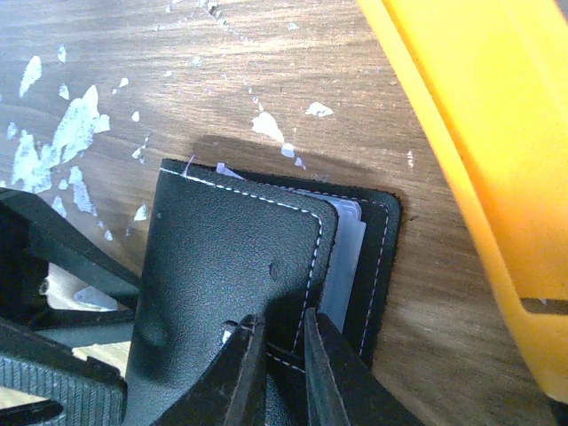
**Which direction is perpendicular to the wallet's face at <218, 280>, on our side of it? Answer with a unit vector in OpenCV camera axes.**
[-0.47, -0.04, -0.88]

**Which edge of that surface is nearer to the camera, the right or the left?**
Right.

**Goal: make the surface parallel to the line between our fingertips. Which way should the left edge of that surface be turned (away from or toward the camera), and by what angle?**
Turn it 28° toward the camera.

